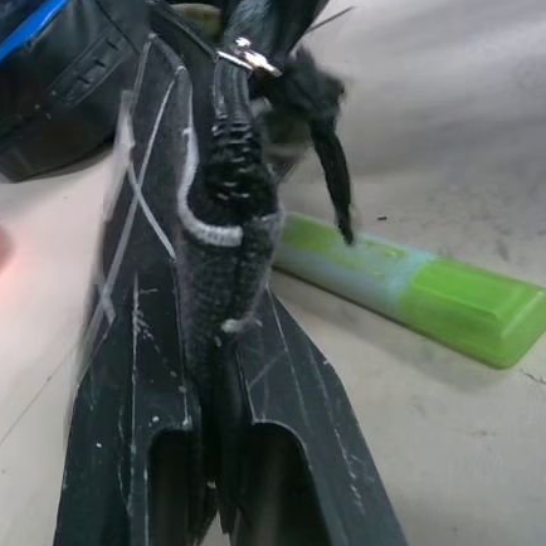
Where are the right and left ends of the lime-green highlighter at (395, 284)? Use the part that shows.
(542, 336) and (277, 242)
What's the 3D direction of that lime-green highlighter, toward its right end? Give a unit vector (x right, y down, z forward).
x=0.65, y=0.29, z=-0.70
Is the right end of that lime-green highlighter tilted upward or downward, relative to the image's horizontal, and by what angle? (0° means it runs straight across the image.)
down by 20°
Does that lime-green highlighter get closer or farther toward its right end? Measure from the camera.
closer
